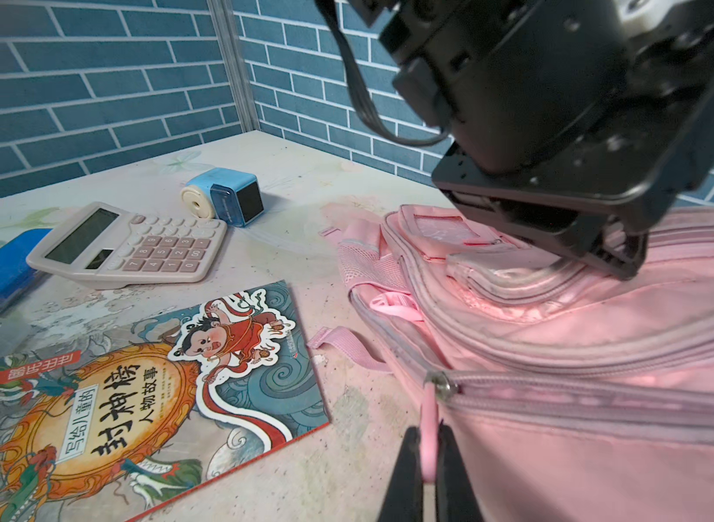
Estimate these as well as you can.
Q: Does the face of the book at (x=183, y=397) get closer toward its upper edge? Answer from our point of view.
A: No
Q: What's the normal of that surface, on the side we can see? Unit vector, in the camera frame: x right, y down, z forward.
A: [-0.04, -0.78, -0.63]
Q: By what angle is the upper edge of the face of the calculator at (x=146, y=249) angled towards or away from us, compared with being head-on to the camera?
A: Away by 55°
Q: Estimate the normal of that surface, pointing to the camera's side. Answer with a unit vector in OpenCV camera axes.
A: [0.10, -0.78, -0.62]
